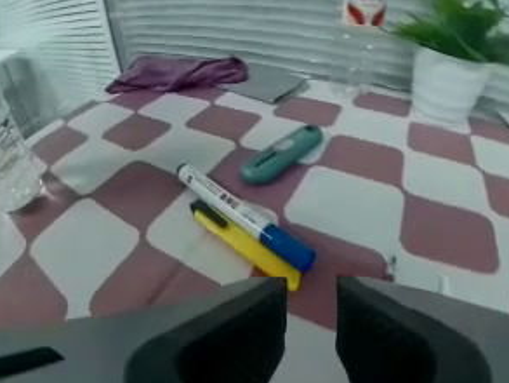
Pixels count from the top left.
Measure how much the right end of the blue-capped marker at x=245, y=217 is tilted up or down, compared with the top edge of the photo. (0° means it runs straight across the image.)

Down by 36°.

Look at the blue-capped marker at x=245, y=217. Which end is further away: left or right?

Left.

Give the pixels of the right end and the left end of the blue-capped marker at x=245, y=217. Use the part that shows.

x=312, y=263 and x=179, y=167

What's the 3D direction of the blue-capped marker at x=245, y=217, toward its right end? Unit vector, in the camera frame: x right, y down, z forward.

[0.71, 0.46, -0.53]

